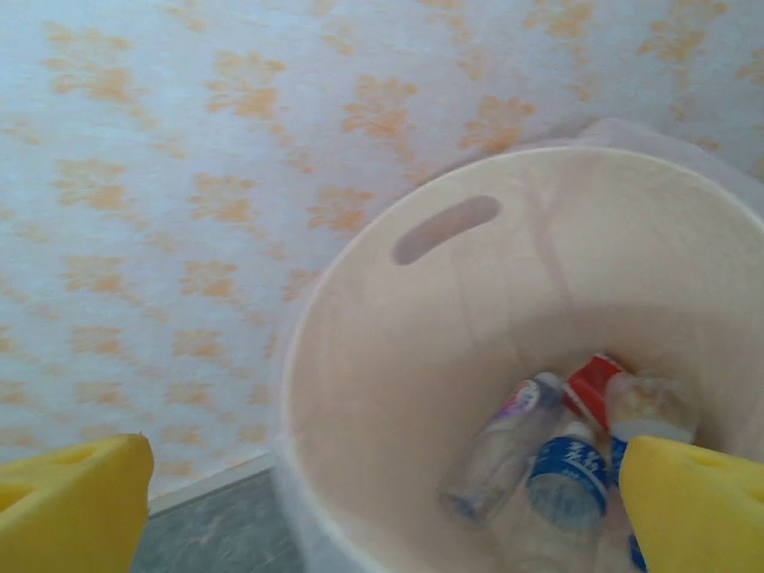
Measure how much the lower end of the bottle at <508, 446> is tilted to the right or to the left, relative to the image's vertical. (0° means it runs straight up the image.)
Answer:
Left by 35 deg
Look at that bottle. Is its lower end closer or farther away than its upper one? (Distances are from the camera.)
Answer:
Closer
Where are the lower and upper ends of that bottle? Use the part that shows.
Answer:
<457, 519> and <557, 376>
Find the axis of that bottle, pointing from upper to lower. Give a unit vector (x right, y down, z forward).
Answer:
(-0.66, 0.57, -0.50)
